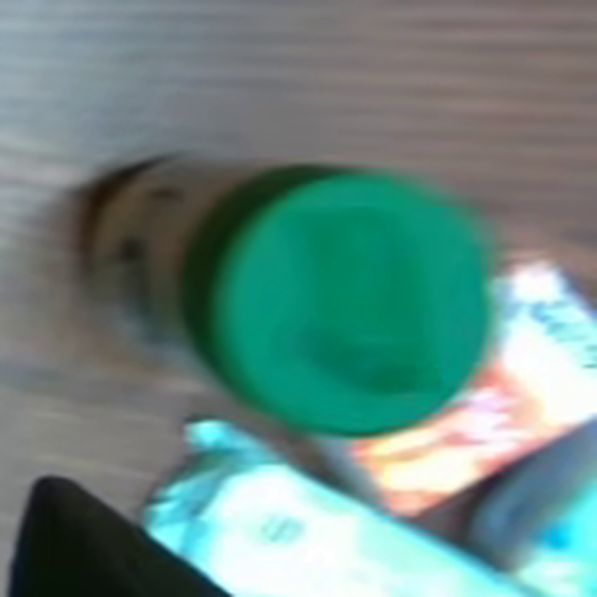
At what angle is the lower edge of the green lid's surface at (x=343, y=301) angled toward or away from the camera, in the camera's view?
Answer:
away by 11 degrees
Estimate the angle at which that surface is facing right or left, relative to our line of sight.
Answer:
right by 32 degrees
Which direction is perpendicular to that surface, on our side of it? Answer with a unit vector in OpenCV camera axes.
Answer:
(0.50, 0.17, -0.85)
